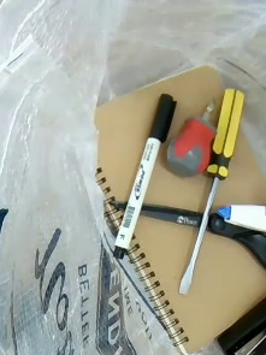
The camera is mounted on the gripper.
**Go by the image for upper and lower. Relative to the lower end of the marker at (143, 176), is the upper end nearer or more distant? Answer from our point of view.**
more distant

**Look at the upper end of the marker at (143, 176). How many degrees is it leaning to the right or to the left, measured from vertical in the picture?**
right by 18°

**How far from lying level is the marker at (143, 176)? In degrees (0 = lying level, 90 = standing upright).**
6°

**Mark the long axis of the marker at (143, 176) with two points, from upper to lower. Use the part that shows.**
(170, 95) and (116, 257)

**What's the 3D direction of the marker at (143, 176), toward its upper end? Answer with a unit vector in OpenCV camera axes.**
x=0.31, y=-0.90, z=0.32

